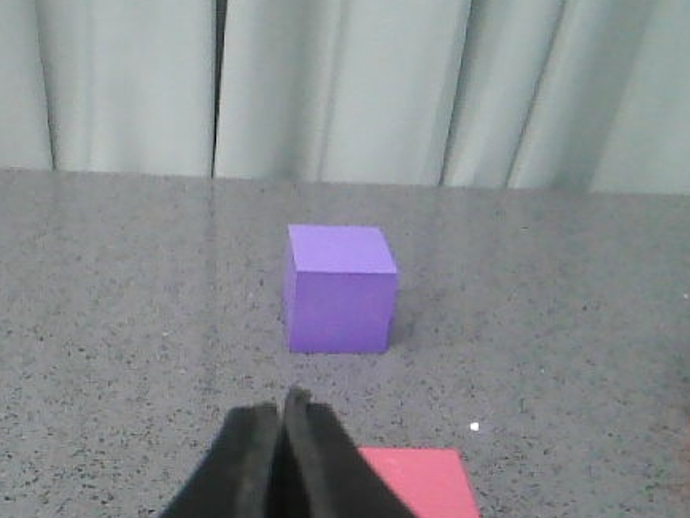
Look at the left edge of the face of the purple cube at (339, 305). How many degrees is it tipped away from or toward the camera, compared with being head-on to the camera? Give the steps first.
Normal (right, down, forward): [0.14, 0.50, -0.86]
Result: toward by 9°
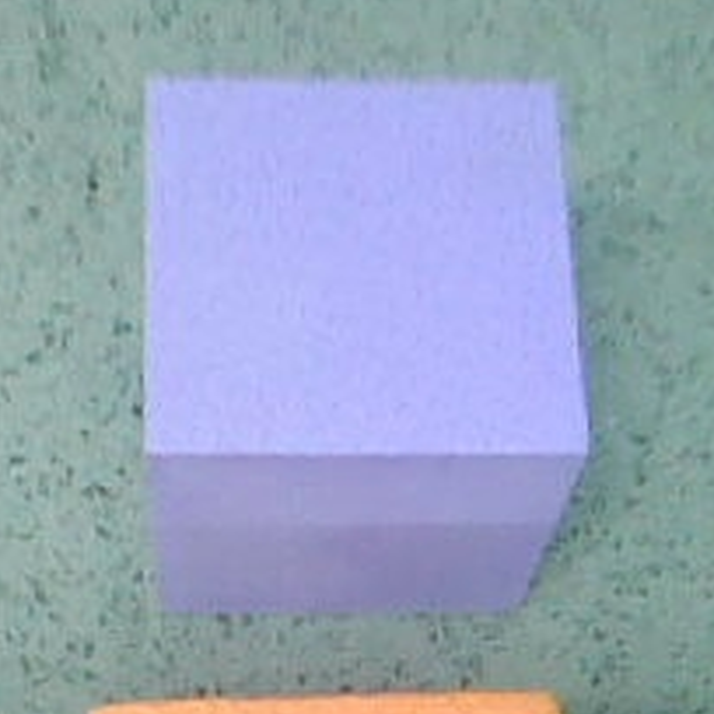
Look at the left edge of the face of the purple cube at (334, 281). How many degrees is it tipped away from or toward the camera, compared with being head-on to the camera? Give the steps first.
Normal (right, down, forward): [0.06, -0.48, -0.88]
Result: toward by 3°
